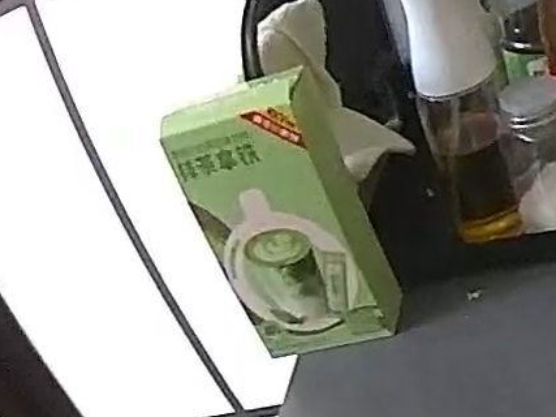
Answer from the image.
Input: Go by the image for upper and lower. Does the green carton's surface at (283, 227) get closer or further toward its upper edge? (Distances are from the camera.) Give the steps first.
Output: Normal (right, down, forward): x=-0.28, y=0.59, z=-0.75
Result: Closer.
